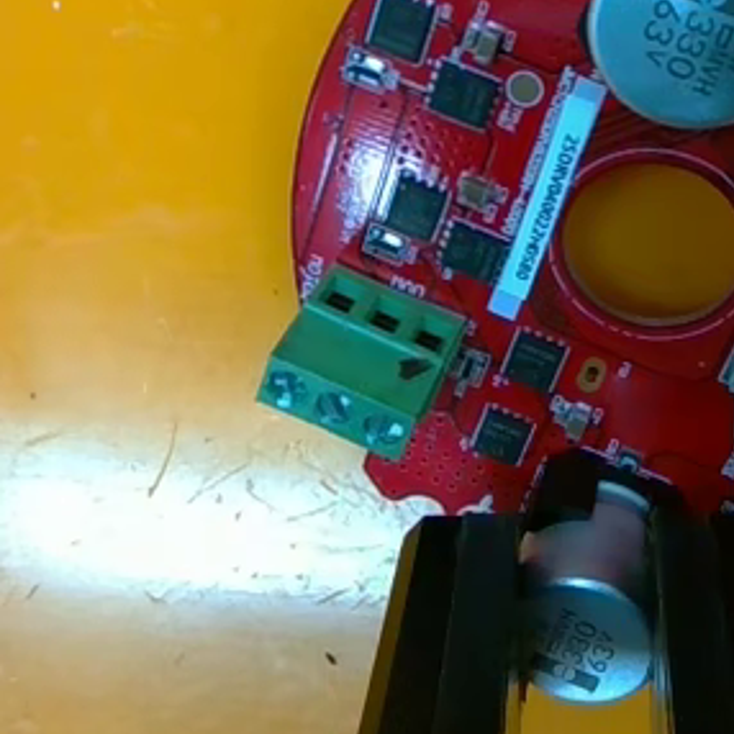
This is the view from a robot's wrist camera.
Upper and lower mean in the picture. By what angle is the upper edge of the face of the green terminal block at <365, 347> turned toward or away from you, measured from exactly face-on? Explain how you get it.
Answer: Normal (right, down, forward): (0.14, -0.45, -0.88)
Result: 28 deg away
